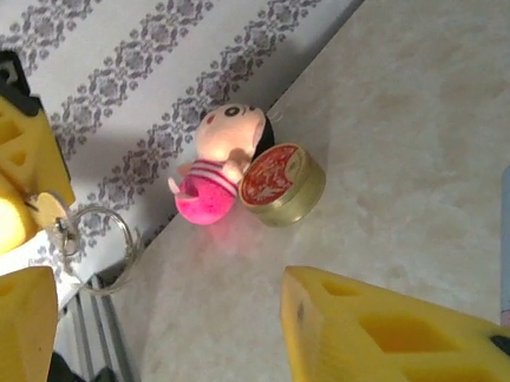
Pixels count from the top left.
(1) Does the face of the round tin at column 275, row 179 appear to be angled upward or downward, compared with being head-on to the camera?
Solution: up
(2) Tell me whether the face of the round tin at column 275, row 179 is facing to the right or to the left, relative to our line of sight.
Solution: left
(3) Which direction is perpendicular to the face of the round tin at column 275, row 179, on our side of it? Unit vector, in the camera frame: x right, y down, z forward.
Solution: x=-0.59, y=-0.59, z=-0.55
